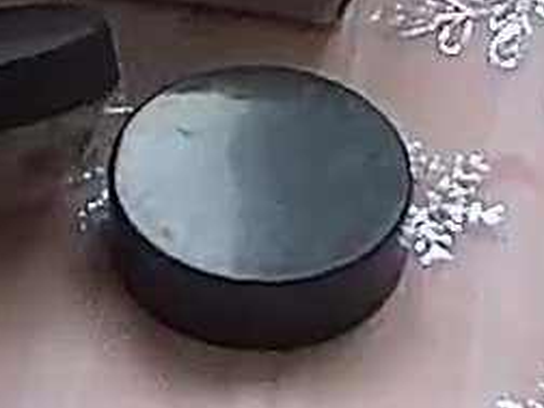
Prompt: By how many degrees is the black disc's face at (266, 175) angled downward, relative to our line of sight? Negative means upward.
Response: -42

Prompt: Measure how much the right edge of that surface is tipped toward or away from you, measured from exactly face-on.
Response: away by 4 deg

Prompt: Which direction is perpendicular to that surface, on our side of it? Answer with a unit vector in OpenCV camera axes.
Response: x=0.05, y=-0.65, z=-0.76

